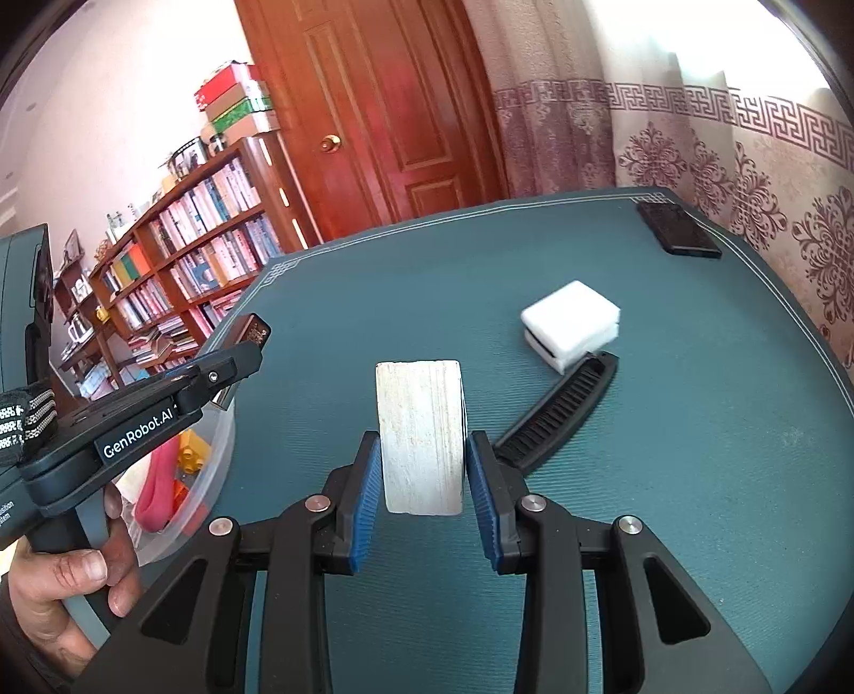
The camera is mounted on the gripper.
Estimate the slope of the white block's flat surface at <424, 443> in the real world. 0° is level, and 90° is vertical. 48 deg
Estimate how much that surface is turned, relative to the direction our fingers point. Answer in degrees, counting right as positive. -9
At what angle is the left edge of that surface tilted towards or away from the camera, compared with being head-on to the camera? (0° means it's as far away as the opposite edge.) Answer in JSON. {"direction": "away", "degrees": 8}
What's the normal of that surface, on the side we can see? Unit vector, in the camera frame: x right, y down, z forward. (-0.12, -0.02, -0.99)
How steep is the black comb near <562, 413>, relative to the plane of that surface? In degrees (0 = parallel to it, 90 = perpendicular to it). 23 deg
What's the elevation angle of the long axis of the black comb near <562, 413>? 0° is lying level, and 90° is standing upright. 1 deg
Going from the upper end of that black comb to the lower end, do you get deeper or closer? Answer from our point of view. closer
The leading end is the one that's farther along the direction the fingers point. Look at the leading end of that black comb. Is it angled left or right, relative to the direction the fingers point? right
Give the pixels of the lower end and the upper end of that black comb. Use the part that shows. <507, 469> and <612, 352>
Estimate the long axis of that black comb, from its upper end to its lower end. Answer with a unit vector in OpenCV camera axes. (-0.76, 0.57, -0.31)
